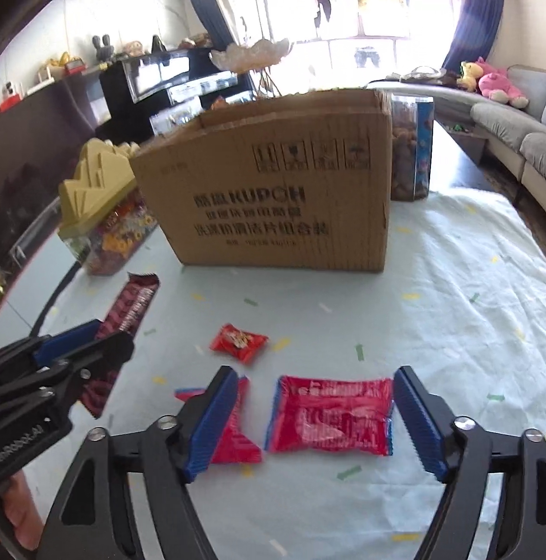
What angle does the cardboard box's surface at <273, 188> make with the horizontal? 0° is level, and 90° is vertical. 87°
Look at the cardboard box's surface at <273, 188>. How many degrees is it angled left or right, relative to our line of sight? Left by 20°
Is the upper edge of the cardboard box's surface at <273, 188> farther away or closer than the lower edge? Closer
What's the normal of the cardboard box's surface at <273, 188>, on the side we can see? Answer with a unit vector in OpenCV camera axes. x=-0.28, y=0.75, z=-0.60
